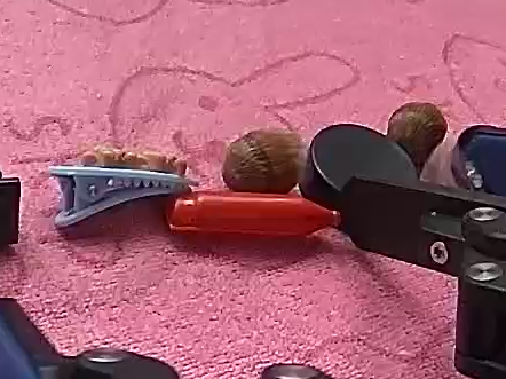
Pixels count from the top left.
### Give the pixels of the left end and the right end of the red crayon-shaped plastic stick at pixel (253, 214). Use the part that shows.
(167, 210) and (338, 218)

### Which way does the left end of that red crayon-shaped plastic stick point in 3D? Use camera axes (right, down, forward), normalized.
(-0.95, -0.06, -0.30)

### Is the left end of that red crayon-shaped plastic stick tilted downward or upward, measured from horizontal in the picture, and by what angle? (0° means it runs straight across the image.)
3 degrees upward

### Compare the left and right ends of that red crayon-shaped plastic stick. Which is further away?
the right end

